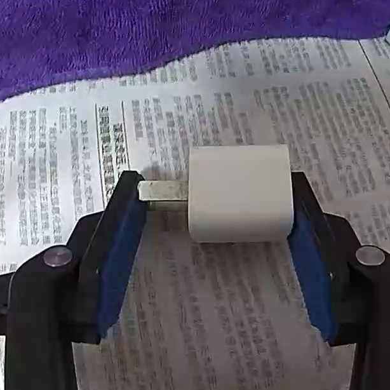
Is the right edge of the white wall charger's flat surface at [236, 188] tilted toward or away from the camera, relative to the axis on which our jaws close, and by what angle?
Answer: away by 1 degree
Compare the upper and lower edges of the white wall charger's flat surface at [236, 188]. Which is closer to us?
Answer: lower
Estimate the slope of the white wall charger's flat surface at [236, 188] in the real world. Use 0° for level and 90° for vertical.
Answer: 9 degrees
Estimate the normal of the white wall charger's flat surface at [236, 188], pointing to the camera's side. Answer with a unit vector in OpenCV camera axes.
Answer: [-0.02, -0.21, -0.98]
